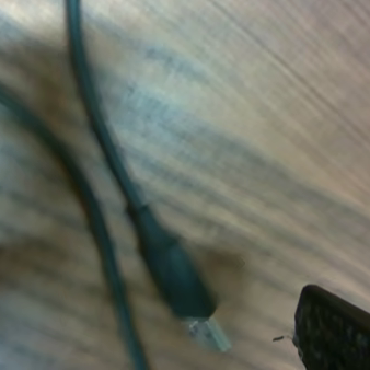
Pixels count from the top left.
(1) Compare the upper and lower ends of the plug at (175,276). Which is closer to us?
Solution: The upper end.
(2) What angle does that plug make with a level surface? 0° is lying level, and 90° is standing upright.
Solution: 0 degrees.
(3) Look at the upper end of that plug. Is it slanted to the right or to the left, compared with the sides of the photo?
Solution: To the left.
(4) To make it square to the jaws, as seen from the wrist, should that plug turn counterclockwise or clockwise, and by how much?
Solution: Turn it clockwise by 29 degrees.
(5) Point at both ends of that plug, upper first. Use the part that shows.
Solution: (137,207) and (219,354)
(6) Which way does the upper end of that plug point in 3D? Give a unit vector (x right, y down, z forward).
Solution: [-0.43, -0.84, -0.32]
